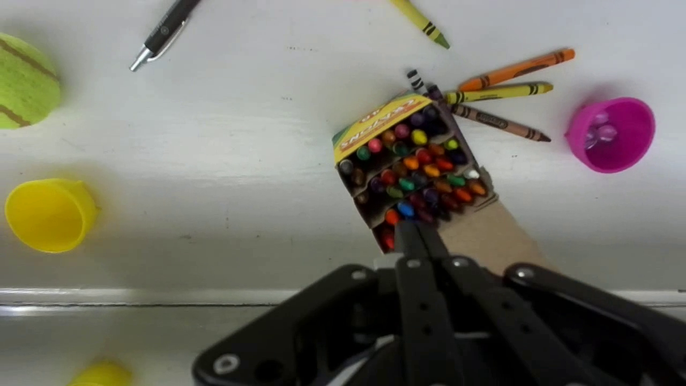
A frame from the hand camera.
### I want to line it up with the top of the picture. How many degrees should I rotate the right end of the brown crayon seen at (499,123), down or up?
Turn it up by 18°

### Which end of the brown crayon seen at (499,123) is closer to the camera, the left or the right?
The left end

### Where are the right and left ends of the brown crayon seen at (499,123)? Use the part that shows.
(551,140) and (452,107)

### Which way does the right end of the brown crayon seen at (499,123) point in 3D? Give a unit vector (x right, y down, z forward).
x=0.95, y=0.27, z=0.16

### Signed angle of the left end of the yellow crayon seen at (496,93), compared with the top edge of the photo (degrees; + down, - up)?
6

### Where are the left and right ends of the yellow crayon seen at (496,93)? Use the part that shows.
(445,99) and (552,86)

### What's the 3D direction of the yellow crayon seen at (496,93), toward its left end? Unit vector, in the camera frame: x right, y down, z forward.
x=-0.99, y=0.11, z=0.00

